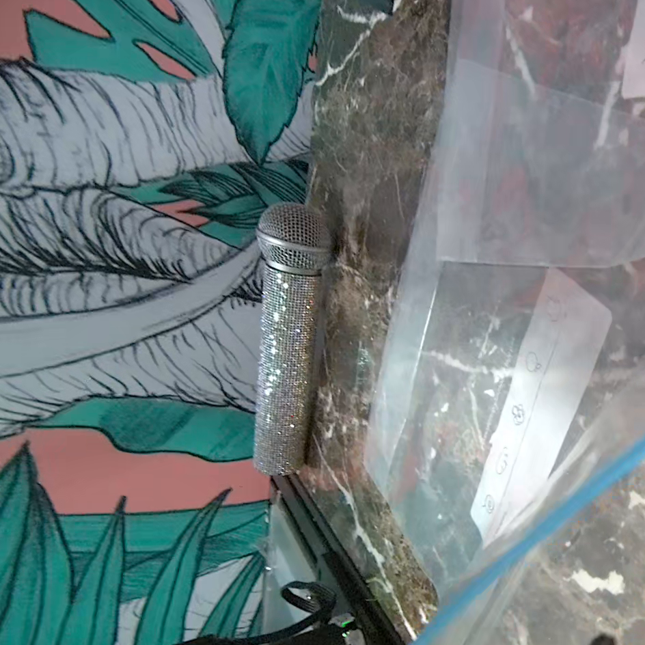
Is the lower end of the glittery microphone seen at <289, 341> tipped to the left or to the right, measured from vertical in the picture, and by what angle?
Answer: To the left by 3 degrees
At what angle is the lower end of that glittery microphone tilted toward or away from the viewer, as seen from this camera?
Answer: Away from the viewer by 24 degrees
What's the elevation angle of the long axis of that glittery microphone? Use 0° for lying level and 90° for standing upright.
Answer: 3 degrees
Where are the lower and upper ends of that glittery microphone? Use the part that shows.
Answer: <281, 477> and <297, 203>
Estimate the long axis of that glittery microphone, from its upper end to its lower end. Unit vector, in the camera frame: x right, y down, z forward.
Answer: (-0.10, 0.93, 0.36)
